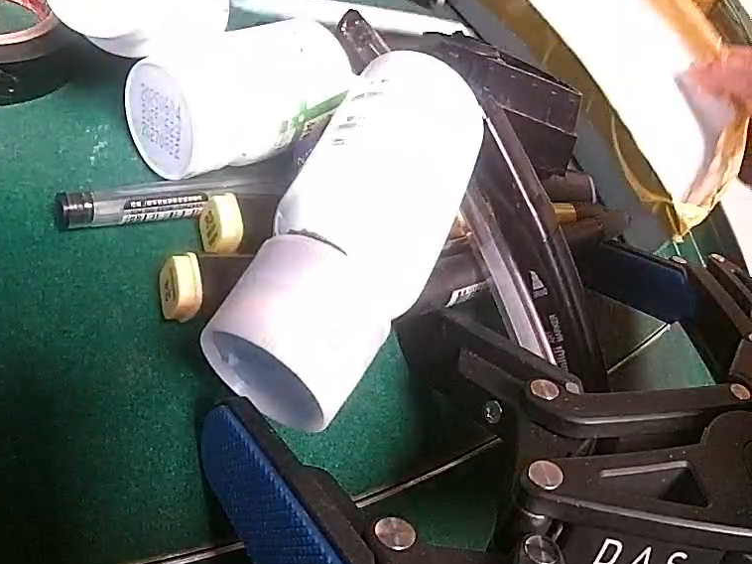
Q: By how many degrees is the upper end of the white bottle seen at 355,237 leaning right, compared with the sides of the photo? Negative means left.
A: 28
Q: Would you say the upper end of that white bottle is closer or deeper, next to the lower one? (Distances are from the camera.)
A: Deeper.
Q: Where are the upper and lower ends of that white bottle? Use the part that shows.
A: 435,58 and 253,405
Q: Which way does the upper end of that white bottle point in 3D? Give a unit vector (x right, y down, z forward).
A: x=0.43, y=-0.77, z=0.48
